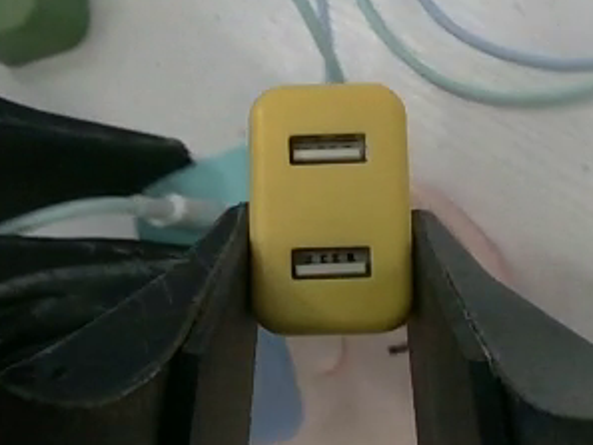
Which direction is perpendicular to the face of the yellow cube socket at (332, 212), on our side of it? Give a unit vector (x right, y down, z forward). x=-0.07, y=-0.04, z=-1.00
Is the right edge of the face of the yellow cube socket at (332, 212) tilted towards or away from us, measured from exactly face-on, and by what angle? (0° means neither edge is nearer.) 2 degrees towards
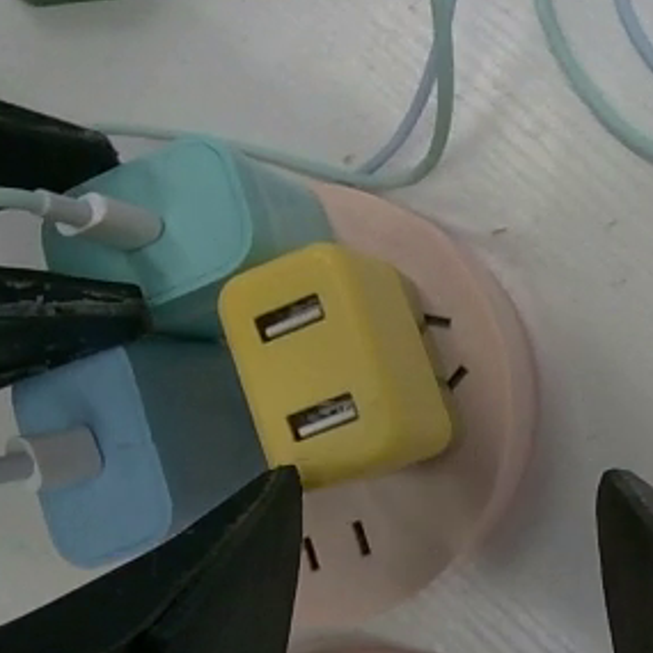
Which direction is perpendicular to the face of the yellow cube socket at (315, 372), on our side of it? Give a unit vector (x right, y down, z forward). x=-0.33, y=-0.07, z=-0.94
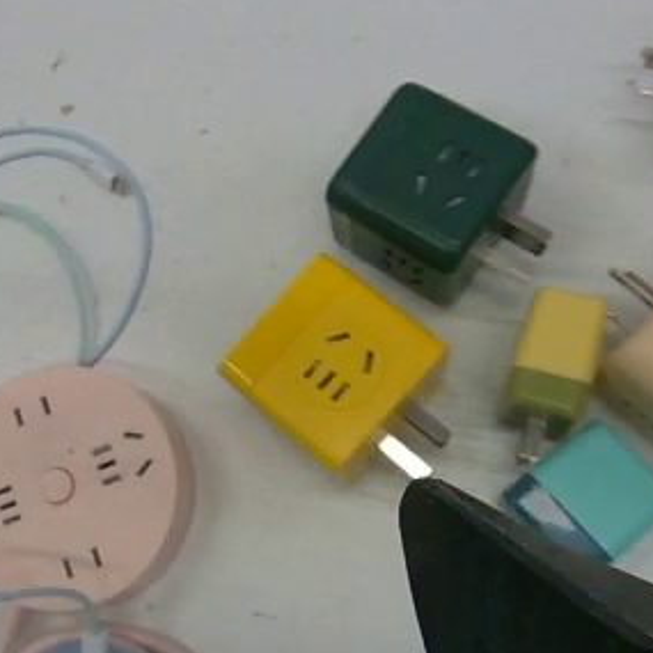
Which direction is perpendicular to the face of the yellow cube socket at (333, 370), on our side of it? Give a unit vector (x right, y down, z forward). x=-0.10, y=-0.28, z=-0.95
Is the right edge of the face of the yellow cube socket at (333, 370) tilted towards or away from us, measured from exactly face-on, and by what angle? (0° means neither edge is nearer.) 5 degrees towards
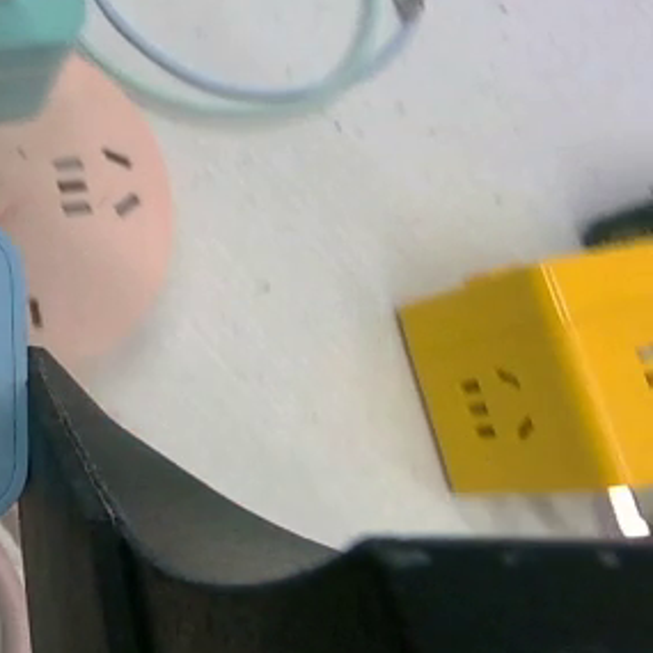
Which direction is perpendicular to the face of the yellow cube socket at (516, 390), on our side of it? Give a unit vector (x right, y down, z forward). x=-0.81, y=0.17, z=-0.56
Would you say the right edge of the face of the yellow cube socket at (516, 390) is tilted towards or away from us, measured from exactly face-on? towards
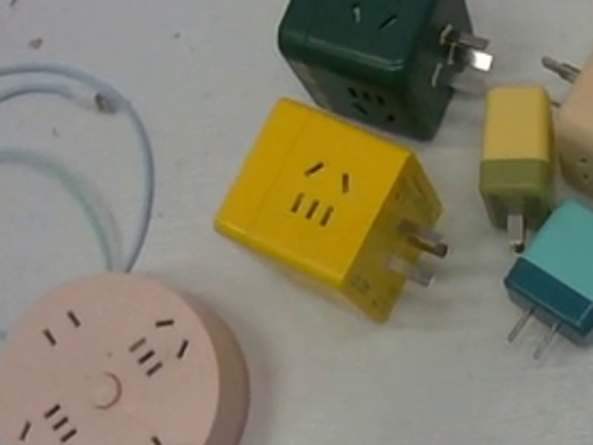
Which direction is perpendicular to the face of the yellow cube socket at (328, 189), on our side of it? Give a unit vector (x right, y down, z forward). x=-0.36, y=-0.34, z=-0.87
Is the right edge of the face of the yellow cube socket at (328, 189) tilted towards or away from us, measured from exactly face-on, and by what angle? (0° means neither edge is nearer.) 21 degrees towards
